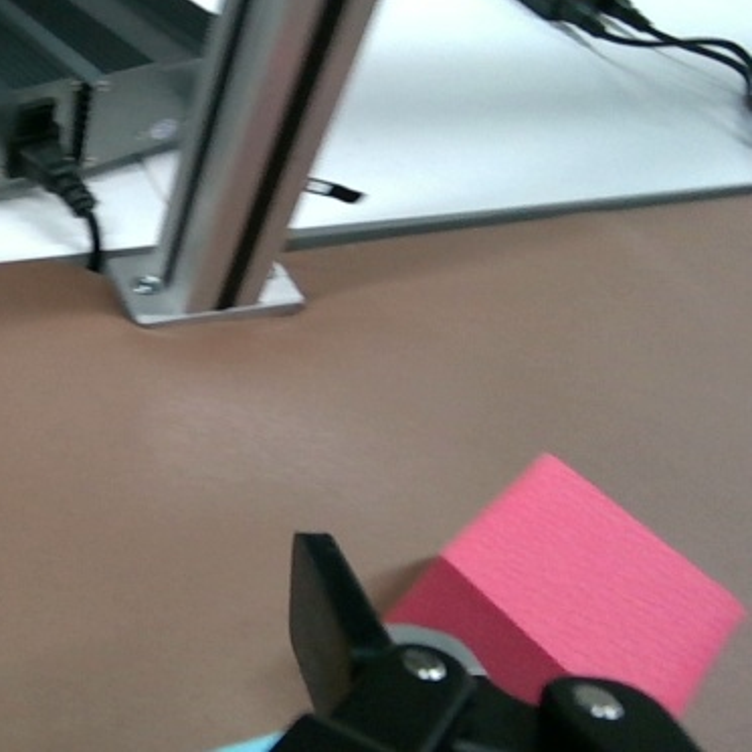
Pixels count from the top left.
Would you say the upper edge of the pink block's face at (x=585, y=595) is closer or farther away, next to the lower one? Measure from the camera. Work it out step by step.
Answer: Normal (right, down, forward): (0.36, -0.64, -0.68)
Result: farther away
